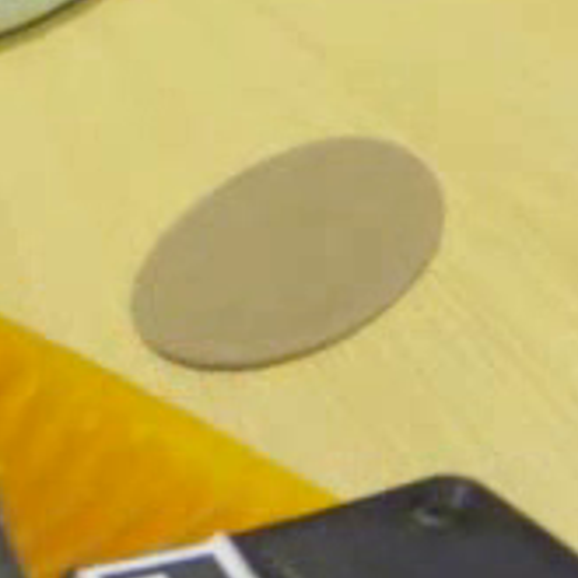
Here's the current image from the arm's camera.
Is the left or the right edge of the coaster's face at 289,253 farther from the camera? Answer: The left edge.
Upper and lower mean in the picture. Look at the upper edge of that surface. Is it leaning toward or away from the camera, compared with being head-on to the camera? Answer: Away from the camera.
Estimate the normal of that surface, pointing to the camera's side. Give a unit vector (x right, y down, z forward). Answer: x=-0.32, y=-0.67, z=-0.67
